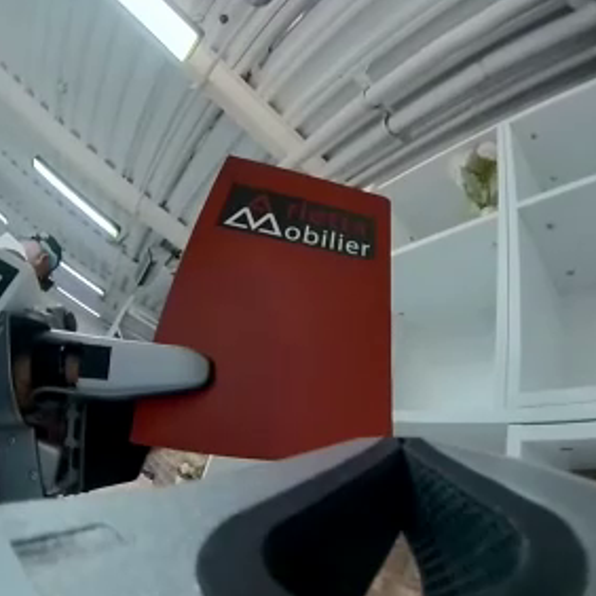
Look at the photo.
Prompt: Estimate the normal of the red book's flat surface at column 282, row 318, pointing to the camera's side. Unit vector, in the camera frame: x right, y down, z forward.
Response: x=0.13, y=-0.40, z=-0.91

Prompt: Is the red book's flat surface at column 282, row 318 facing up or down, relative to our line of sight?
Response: Up

